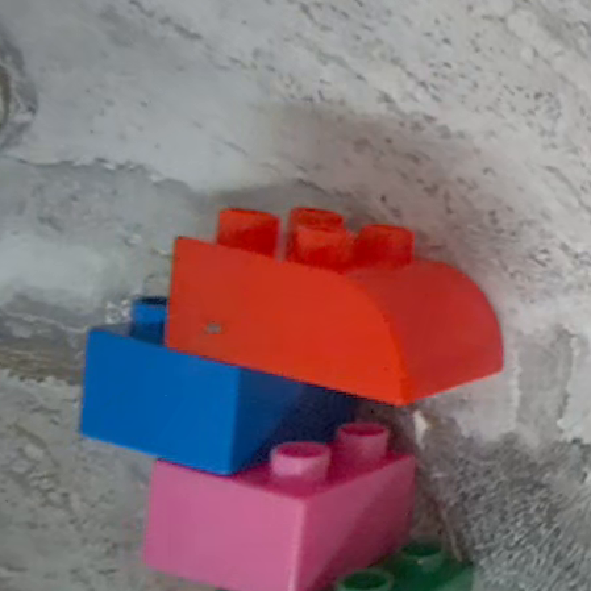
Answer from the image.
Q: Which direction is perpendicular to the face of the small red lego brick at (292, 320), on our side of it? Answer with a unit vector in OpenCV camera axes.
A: x=-0.64, y=0.14, z=-0.75
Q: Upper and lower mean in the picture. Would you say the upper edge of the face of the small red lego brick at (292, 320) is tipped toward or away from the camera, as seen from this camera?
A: toward the camera
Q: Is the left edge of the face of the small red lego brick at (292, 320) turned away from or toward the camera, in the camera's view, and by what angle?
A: away from the camera by 41°
